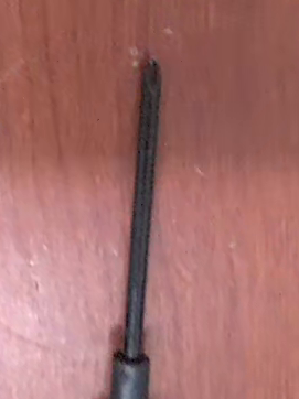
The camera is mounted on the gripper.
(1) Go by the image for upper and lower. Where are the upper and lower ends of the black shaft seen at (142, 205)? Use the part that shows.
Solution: (153, 60) and (131, 358)
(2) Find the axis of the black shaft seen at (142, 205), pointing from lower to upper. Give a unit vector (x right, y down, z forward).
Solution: x=0.09, y=-0.97, z=-0.25
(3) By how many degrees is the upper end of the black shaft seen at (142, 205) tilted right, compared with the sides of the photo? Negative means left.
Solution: 4
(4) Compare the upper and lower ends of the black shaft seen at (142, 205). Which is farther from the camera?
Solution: the lower end
